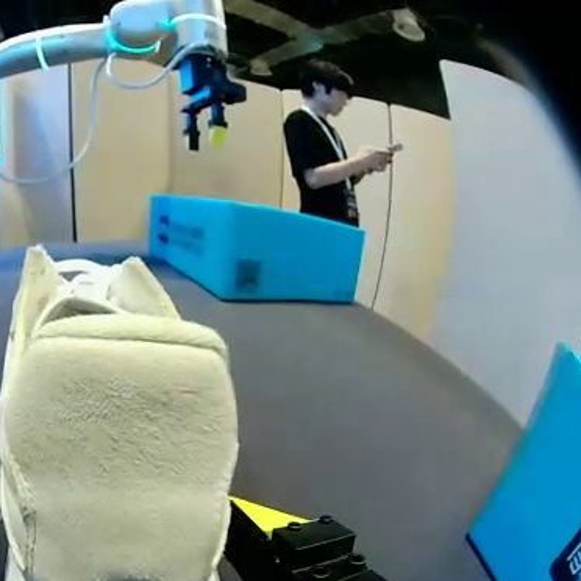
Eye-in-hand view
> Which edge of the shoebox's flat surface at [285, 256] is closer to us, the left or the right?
Left
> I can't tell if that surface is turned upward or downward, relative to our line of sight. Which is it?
Down
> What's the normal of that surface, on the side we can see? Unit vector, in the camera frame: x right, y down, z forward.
x=0.63, y=0.30, z=-0.72
